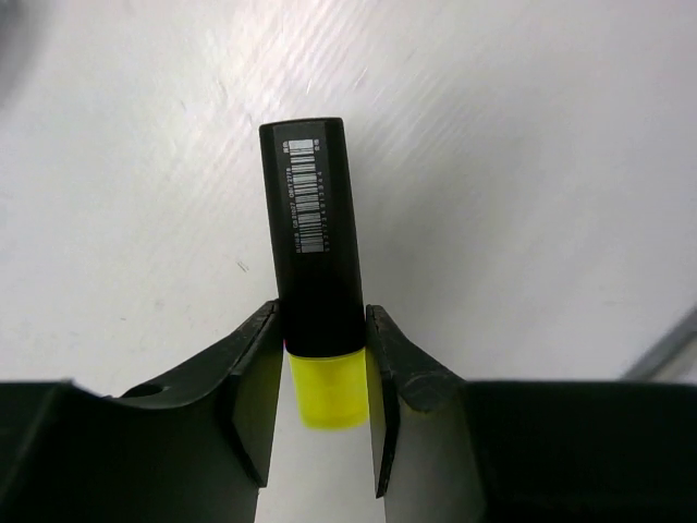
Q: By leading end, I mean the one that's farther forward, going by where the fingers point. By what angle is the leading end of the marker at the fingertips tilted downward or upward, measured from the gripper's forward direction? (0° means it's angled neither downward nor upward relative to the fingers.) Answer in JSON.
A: {"direction": "up", "degrees": 50}
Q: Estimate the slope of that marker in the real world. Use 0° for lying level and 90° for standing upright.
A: 6 deg.
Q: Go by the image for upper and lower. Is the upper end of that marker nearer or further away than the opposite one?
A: Nearer.
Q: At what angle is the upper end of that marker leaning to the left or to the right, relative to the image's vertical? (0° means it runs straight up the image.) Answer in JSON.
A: {"direction": "left", "degrees": 8}
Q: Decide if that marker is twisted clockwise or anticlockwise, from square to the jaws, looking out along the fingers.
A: Anticlockwise.
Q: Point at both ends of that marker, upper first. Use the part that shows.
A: (293, 120) and (337, 429)
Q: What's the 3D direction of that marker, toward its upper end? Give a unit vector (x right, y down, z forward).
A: x=-0.12, y=-0.98, z=-0.17
